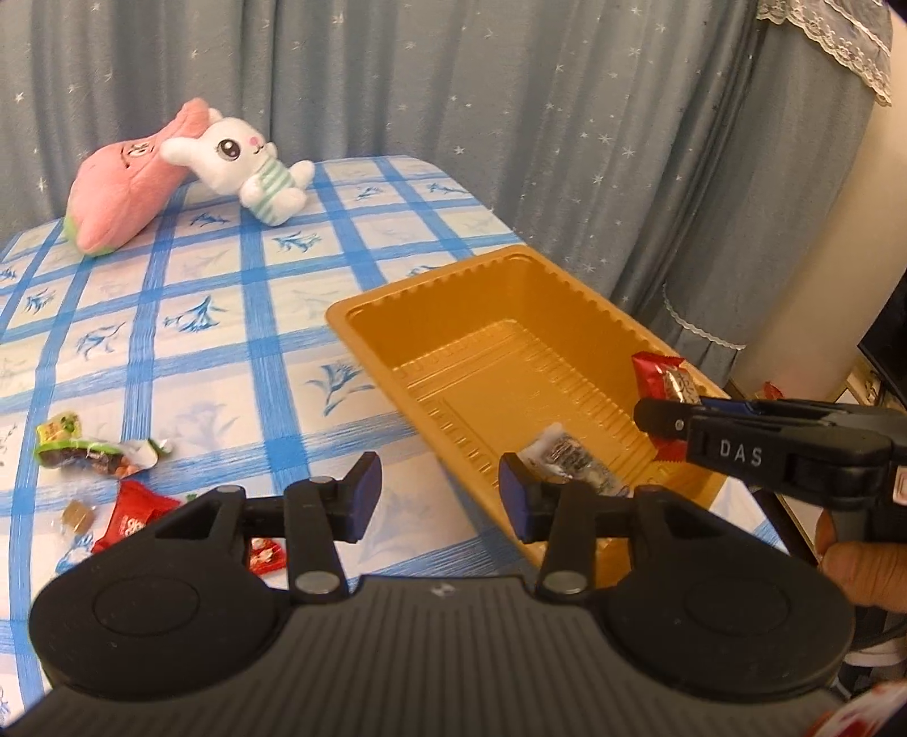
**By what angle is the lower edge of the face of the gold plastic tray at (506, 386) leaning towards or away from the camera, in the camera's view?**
Towards the camera by 42 degrees

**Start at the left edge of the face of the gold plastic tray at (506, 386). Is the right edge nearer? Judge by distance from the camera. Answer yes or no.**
No

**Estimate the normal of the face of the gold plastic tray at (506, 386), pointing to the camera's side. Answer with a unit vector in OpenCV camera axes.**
[0.15, -0.68, -0.72]

